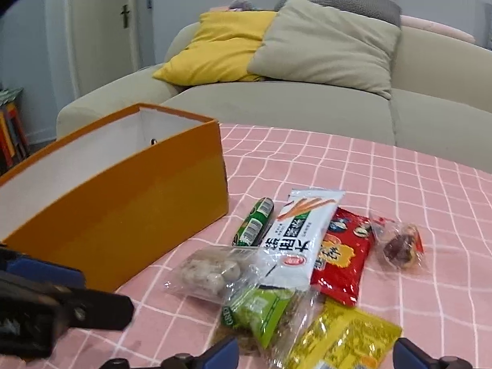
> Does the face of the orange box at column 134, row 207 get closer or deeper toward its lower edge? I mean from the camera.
deeper
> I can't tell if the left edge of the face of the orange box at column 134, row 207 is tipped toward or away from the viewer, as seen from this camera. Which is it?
toward the viewer
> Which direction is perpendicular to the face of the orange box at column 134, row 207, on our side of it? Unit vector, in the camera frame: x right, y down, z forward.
[0.66, 0.32, -0.68]
